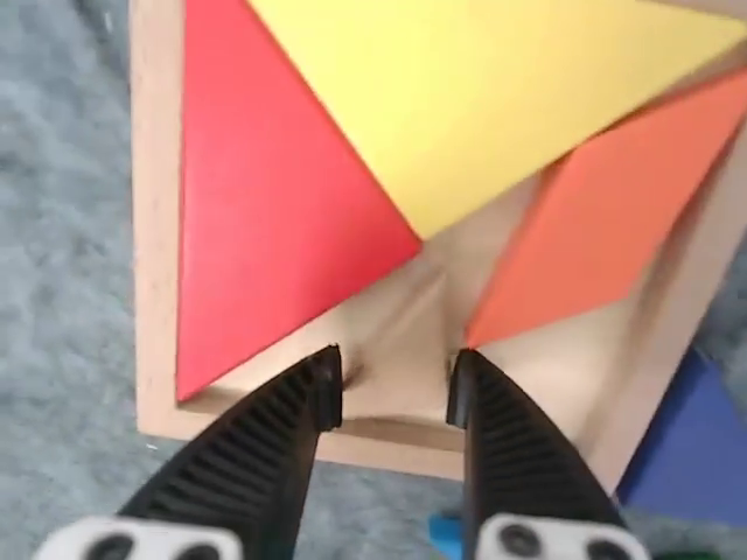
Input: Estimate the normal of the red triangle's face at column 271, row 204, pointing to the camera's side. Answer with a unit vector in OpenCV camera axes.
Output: (-0.05, 0.44, -0.90)
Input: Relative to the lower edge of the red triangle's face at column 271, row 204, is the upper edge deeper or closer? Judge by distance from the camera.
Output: Closer
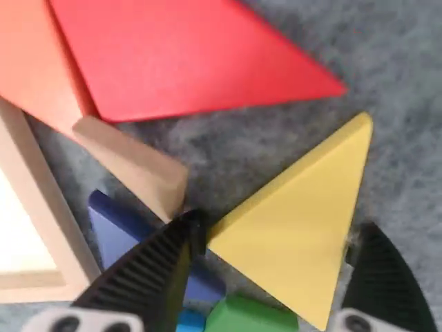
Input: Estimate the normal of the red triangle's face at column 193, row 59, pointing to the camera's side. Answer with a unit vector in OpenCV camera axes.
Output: (-0.12, 0.53, -0.84)
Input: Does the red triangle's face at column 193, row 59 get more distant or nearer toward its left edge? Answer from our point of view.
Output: More distant
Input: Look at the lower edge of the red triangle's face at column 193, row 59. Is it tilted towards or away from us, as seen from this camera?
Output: Away from us
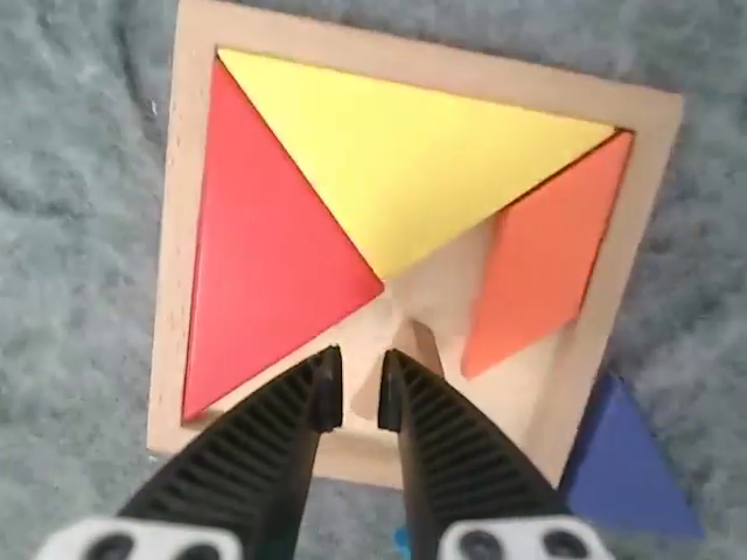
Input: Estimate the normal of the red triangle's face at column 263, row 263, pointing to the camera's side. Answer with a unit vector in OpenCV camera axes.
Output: (-0.02, 0.30, -0.95)
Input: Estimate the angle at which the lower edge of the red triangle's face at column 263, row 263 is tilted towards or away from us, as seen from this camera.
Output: 16 degrees away from us
